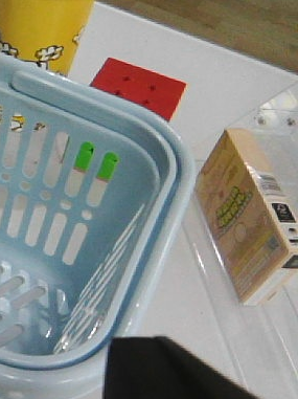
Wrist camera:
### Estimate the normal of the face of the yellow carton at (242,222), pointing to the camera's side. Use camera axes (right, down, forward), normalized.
[-0.91, -0.06, -0.42]

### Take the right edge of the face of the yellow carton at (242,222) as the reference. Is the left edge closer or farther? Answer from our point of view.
Farther

